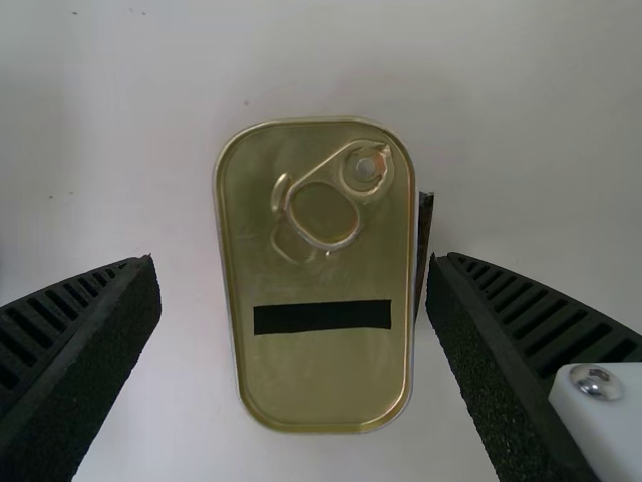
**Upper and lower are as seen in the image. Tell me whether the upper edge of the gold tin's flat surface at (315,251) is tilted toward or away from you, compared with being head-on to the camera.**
toward

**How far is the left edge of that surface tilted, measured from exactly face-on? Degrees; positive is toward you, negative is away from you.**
0

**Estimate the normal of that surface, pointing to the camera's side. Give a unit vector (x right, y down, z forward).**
x=0.01, y=0.31, z=-0.95

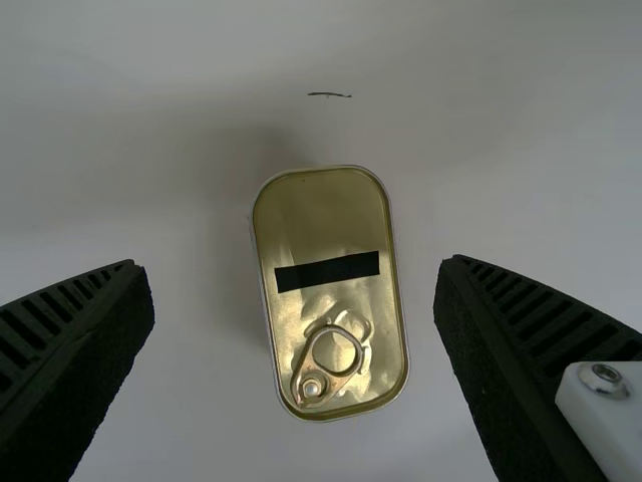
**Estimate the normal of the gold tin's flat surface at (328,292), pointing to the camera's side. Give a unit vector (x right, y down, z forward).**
x=0.21, y=0.04, z=-0.98

